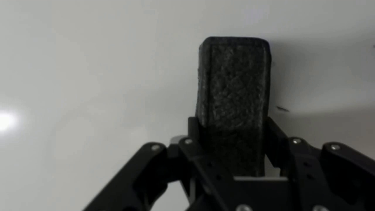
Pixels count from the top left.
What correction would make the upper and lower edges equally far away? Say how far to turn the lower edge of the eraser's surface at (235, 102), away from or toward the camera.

turn it toward the camera by 3°

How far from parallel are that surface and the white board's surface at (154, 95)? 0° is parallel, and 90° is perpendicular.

2°

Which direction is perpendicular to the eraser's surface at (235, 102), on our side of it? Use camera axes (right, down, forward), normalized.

[-0.04, 0.06, -1.00]

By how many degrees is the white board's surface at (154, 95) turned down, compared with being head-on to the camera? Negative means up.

2

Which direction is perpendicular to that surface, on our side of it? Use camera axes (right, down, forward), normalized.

[-0.01, 0.08, -1.00]

